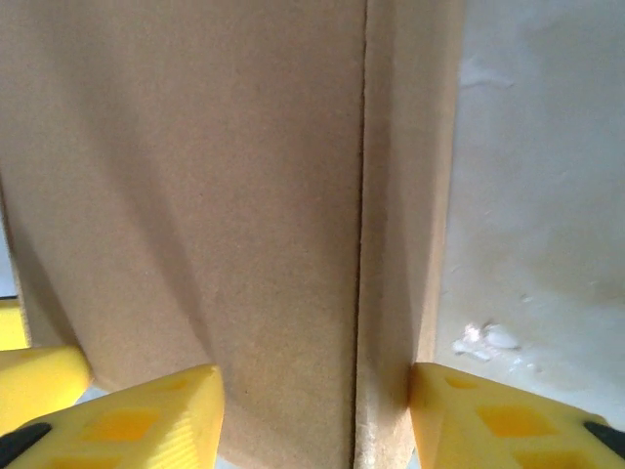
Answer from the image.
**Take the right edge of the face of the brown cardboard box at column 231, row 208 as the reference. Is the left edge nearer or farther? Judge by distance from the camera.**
Farther.

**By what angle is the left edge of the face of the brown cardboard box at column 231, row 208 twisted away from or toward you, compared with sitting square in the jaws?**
Away by 28 deg.

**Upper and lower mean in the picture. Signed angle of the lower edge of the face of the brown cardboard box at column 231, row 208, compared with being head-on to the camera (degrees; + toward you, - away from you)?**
-6

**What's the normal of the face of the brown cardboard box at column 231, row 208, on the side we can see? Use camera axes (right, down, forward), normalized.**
[-0.46, 0.14, -0.88]

